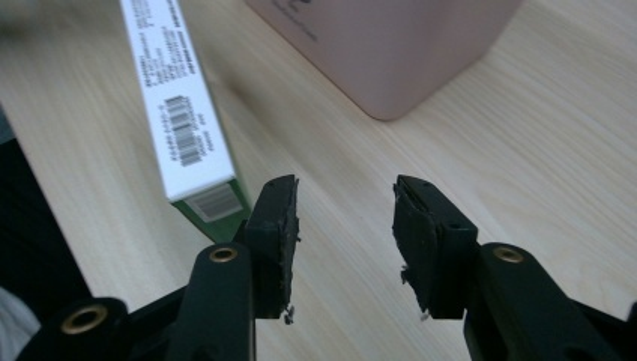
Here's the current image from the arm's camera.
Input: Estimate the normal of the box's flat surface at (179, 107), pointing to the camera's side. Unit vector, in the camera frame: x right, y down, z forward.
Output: (0.01, -0.42, -0.91)
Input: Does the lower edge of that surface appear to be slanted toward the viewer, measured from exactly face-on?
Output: Yes
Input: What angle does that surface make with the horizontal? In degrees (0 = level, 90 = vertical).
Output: 1°
